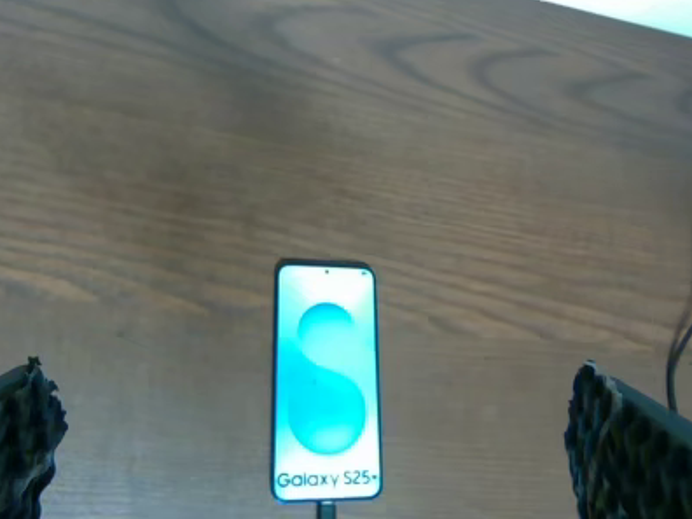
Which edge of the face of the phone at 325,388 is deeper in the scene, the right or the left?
right
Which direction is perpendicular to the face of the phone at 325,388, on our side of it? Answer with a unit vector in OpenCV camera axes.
x=0.28, y=-0.24, z=-0.93
